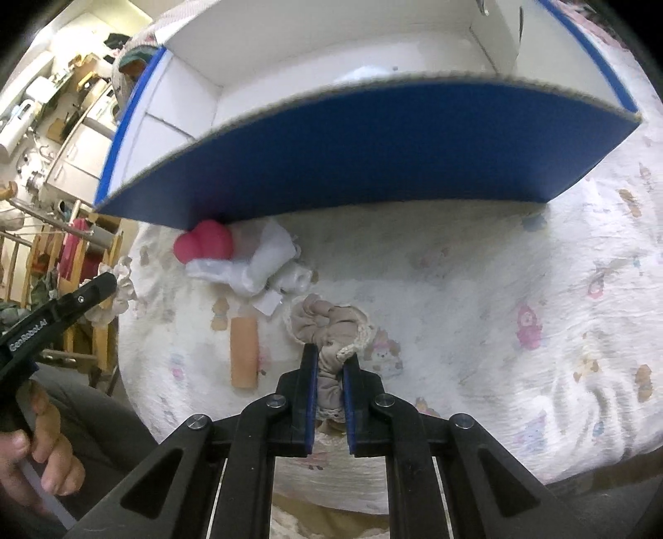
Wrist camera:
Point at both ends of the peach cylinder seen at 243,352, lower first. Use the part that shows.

244,389 and 243,314

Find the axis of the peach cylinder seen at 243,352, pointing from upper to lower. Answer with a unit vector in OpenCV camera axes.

x=0.06, y=0.93, z=-0.36

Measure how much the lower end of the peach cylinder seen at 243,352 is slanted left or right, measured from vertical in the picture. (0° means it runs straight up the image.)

right by 1 degree

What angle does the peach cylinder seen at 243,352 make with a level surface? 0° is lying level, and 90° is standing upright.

1 degree

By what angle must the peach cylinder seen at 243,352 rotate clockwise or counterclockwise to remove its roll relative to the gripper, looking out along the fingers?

turn it clockwise by 4 degrees

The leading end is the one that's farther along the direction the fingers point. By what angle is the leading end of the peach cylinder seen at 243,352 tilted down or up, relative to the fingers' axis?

up by 58 degrees

